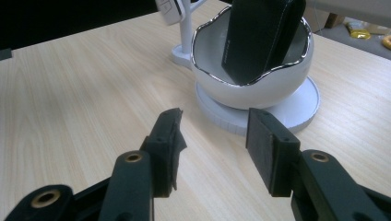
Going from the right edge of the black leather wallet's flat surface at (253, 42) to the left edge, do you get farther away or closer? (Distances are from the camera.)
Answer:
Farther away.
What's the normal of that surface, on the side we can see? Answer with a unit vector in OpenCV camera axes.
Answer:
[-0.95, 0.15, -0.28]
